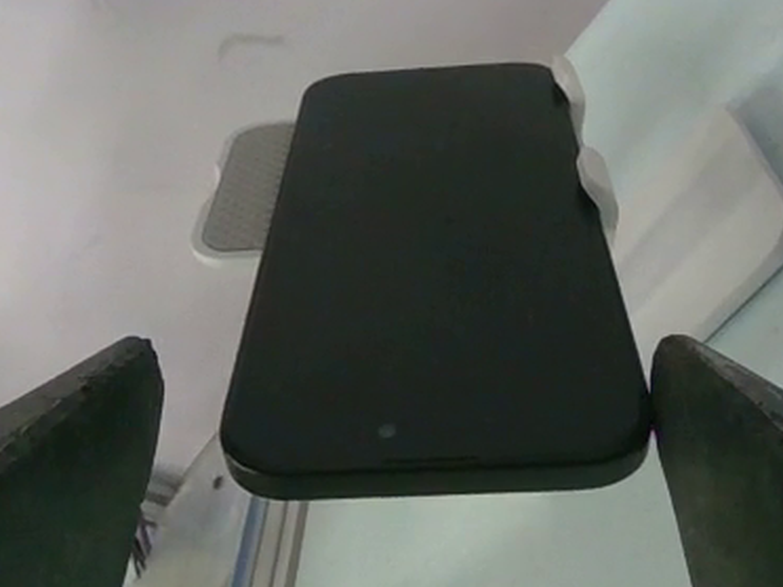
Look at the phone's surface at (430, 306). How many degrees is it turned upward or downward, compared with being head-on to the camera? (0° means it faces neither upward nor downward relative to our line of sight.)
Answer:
51 degrees upward
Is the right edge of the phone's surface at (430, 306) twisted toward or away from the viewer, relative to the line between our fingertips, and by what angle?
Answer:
4 degrees toward the viewer
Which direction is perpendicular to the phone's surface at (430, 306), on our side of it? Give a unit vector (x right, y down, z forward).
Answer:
(-0.10, -0.79, -0.61)
